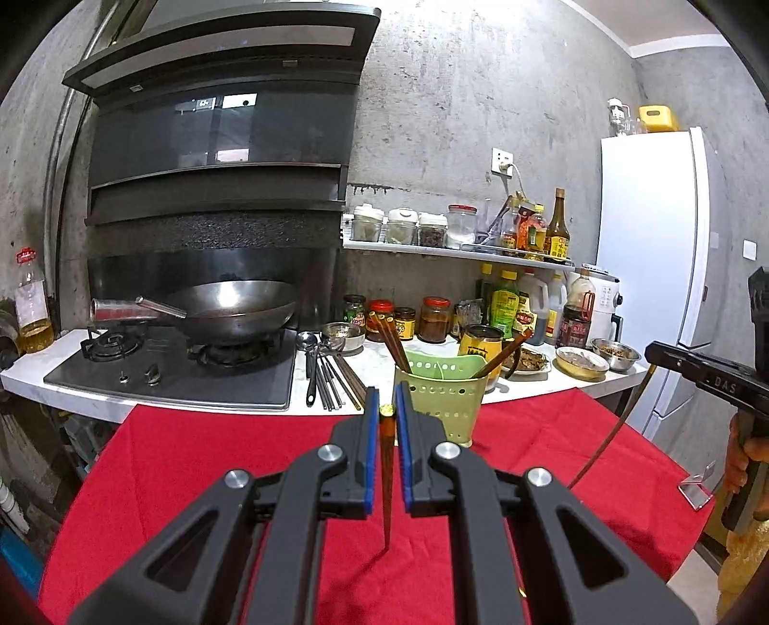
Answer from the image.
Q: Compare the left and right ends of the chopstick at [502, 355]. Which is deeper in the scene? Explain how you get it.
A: Ends: right [531, 329]; left [473, 381]
Axis, left to right (right, down, forward): x=0.37, y=-0.64, z=-0.68
Result: the left end
